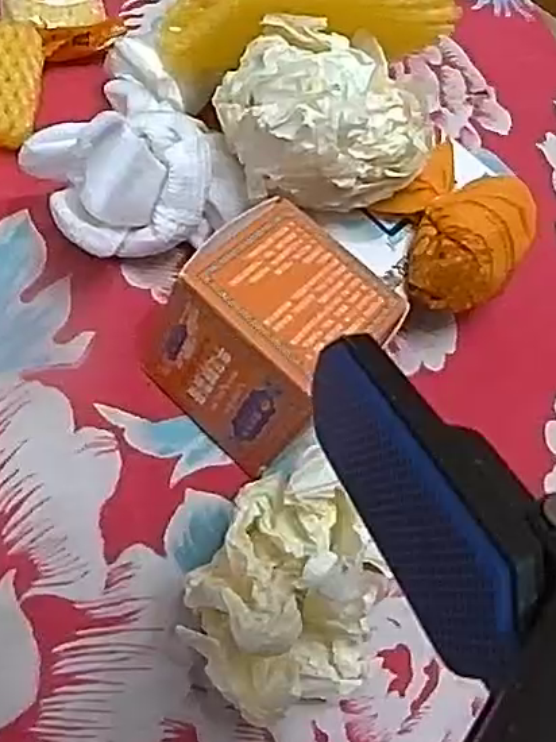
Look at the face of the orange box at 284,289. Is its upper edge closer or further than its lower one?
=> Further.
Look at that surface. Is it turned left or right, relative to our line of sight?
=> Right.
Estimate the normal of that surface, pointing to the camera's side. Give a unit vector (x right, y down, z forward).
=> [0.34, -0.51, -0.79]
